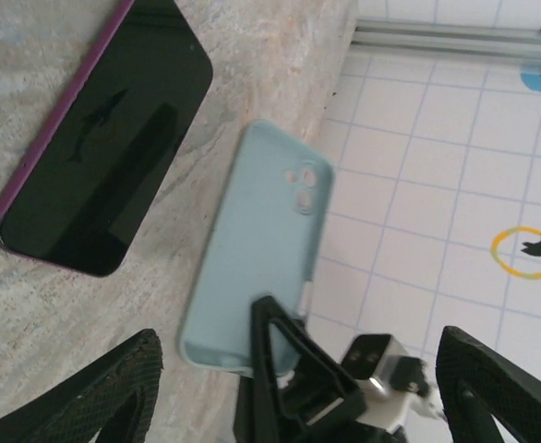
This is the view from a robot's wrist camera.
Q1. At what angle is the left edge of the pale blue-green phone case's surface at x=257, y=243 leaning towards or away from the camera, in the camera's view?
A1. towards the camera by 32°

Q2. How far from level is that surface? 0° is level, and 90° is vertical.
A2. 38°

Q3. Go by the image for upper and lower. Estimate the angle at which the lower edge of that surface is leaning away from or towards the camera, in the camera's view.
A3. towards the camera by 4°

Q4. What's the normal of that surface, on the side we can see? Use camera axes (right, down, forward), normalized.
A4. x=0.55, y=-0.11, z=-0.83

